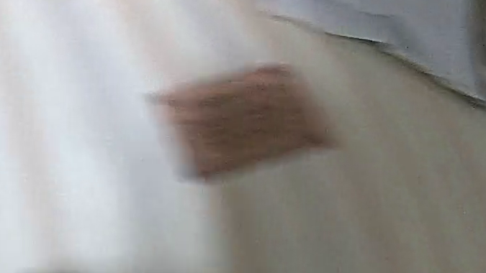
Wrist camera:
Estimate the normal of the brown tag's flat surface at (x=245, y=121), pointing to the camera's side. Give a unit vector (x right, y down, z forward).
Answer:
[0.14, -0.54, -0.83]
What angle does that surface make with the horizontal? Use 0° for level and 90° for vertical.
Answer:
0°.
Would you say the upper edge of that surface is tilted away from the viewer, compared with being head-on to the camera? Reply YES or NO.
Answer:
YES
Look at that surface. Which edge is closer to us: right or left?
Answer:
Left.
